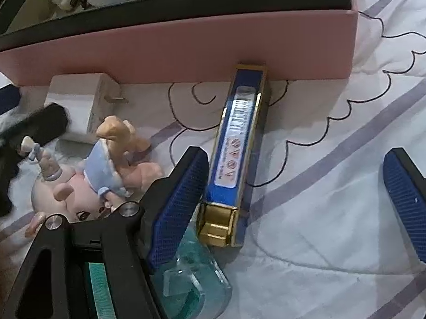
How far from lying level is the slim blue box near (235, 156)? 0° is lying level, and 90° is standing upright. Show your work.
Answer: Ends: upper (255, 64); lower (218, 247)
Axis, lower to upper (right, down, forward): (0.23, -0.95, 0.21)
Up: (-0.34, -0.28, -0.90)
Result: 0 degrees
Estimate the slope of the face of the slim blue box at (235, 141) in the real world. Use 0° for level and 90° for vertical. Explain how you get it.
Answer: Normal (right, down, forward): (-0.28, -0.28, -0.92)
Up: (-0.34, -0.28, -0.90)
Result: 4 degrees
